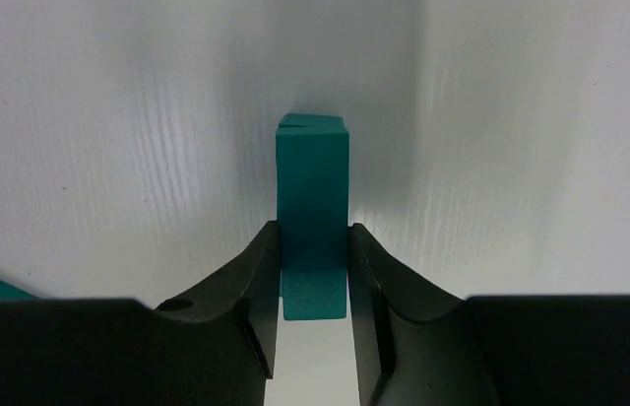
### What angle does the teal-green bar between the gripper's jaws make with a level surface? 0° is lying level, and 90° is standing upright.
2°

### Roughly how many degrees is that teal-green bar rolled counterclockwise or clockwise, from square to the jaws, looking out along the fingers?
0°

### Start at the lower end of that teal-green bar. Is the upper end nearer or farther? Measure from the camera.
Nearer

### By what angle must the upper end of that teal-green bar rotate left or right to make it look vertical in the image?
Turn it 1° right

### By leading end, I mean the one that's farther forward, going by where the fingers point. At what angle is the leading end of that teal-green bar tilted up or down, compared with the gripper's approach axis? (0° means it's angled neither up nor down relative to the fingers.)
57° up

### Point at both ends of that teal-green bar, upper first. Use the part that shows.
310,114 and 312,319

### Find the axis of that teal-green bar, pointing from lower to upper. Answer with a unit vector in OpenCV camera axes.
[-0.01, -0.94, -0.34]

